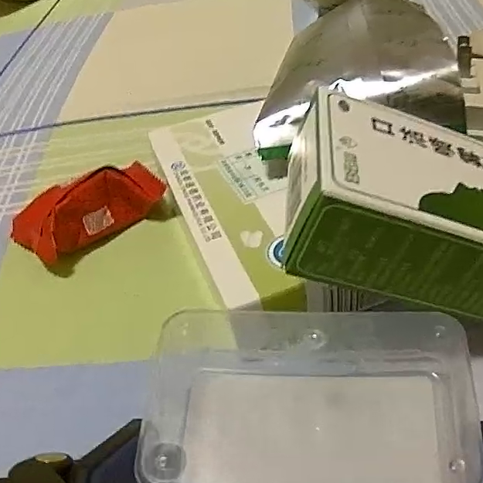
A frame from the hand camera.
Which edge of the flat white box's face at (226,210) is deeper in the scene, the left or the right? Left.
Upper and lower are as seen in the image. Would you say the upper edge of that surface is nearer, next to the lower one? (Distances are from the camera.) No.
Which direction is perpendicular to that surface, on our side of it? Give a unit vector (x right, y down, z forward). [-0.14, -0.73, -0.66]
